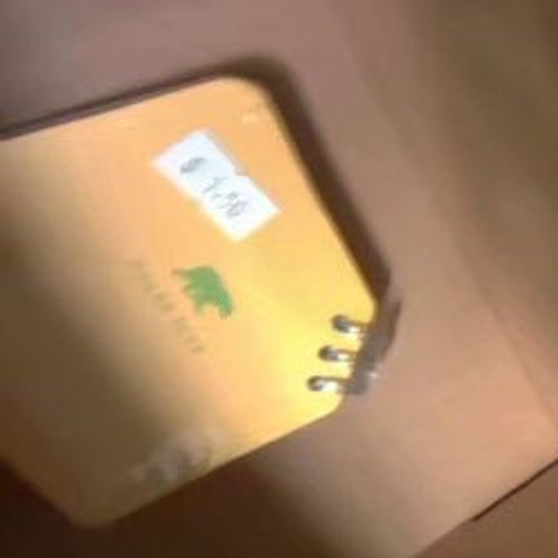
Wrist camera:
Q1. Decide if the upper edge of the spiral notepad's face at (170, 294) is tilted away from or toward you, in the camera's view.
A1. Toward me

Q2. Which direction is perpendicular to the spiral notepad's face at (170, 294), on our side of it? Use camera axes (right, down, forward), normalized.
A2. (0.11, 0.31, -0.95)

